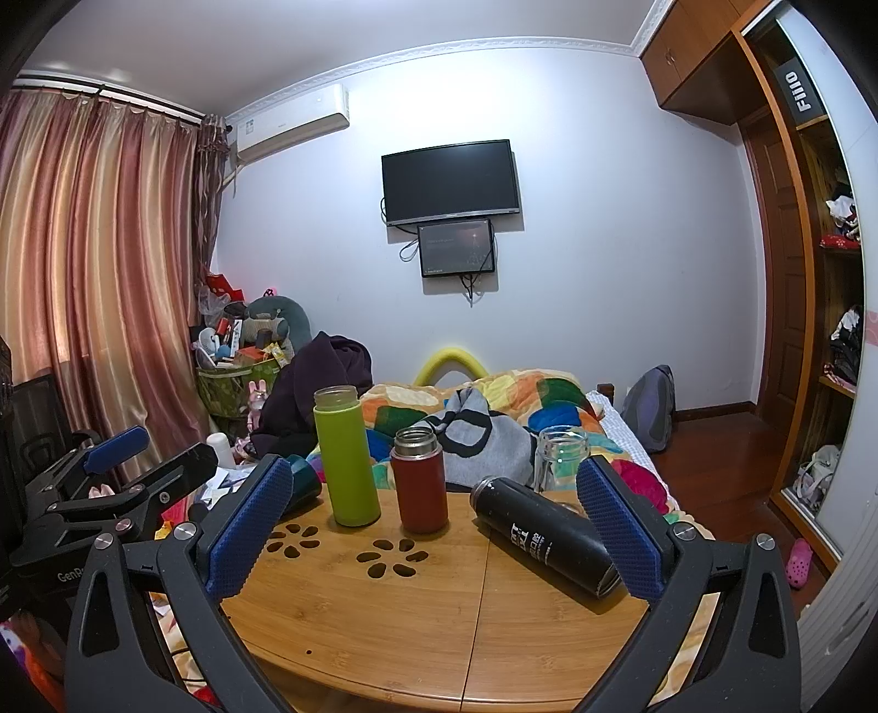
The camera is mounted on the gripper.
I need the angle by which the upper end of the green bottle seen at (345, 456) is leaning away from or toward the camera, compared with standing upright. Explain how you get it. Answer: Ends: upper (334, 386); lower (359, 526)
Axis, lower to upper (right, down, forward): (-0.08, -0.99, -0.11)
Up: (-0.07, -0.99, -0.14)
Result: 2 degrees away from the camera
